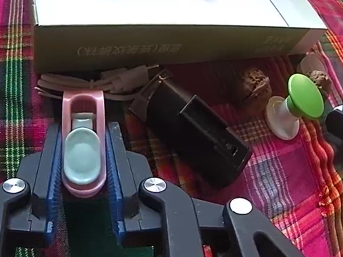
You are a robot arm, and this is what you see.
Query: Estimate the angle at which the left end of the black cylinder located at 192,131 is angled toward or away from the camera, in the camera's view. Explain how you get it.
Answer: Ends: left 145,86; right 239,175
Axis, right to left (right, down, forward): x=-0.73, y=-0.68, z=0.00
Result: 4° toward the camera
